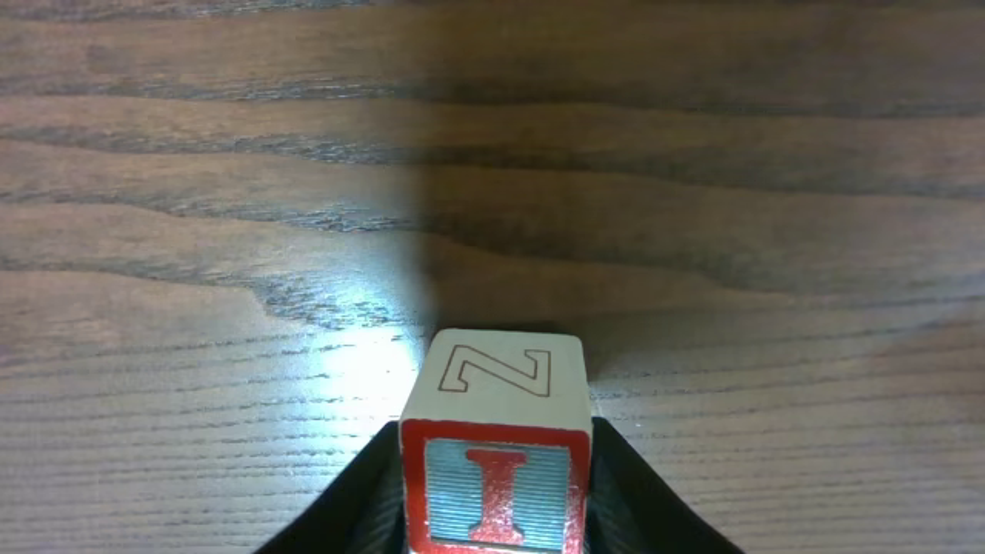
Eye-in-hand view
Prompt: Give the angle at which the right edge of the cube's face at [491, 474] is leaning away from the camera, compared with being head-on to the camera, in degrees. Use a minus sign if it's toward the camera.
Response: -8

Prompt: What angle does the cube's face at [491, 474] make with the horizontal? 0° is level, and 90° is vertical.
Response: 5°

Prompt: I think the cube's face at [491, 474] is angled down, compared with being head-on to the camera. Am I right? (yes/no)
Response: yes

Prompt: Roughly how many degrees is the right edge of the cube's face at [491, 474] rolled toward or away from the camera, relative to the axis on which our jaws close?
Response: toward by 6°

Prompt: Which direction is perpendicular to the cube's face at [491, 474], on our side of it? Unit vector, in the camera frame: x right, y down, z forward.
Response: (-0.10, 0.27, -0.96)

